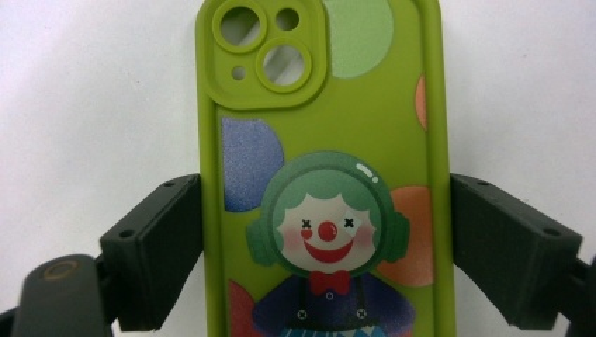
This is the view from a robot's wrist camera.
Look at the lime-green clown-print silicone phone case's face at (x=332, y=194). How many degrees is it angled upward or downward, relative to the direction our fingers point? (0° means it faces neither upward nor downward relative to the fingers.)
upward by 18 degrees
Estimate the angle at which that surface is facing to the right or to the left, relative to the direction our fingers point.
to the left by 4 degrees
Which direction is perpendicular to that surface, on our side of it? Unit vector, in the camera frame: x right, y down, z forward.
x=-0.07, y=-0.01, z=-1.00
